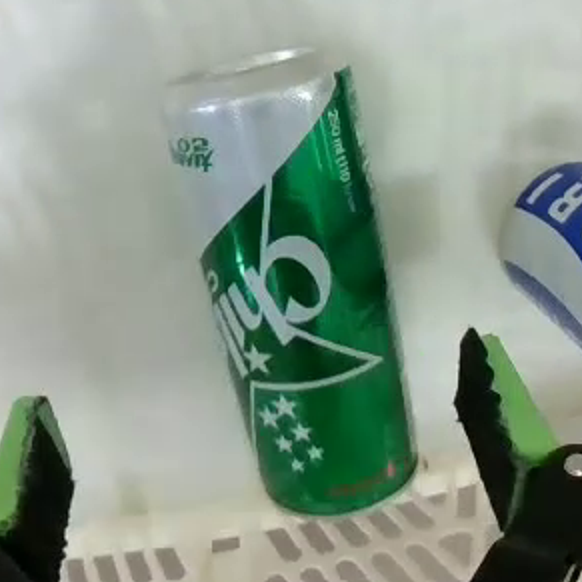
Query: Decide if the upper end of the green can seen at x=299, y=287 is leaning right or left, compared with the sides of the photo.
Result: left
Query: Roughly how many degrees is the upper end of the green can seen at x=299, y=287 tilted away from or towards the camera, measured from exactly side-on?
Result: towards by 25 degrees
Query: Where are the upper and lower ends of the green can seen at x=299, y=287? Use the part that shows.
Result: x=246, y=60 and x=348, y=514
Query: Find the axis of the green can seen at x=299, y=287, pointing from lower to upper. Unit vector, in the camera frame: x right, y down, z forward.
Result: (-0.21, -0.90, -0.38)
